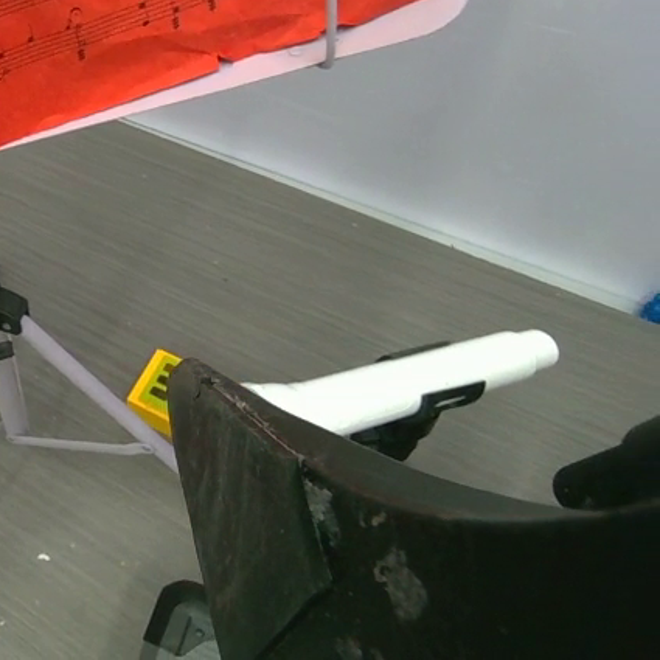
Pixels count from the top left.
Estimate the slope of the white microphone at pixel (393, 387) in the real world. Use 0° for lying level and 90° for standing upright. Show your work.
Ends: right (558, 348); left (256, 419)
Axis, left to right (right, down, forward): (0.78, -0.19, 0.60)
Up: (0.24, -0.53, -0.81)
Result: 12 degrees

